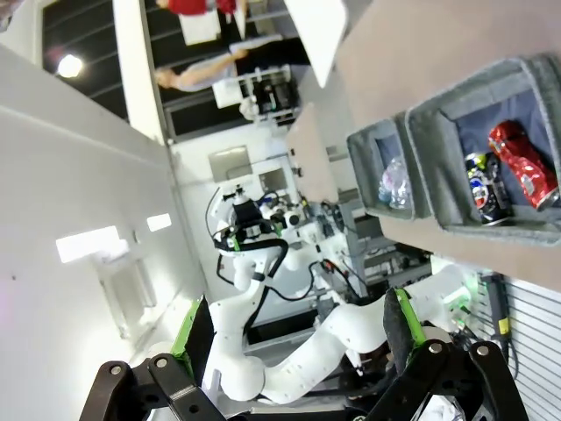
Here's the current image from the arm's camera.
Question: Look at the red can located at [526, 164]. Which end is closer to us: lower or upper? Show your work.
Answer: Ends: lower [551, 205]; upper [498, 124]
Axis, upper to lower (right, down, forward): x=0.18, y=0.82, z=-0.54
Result: The lower end.

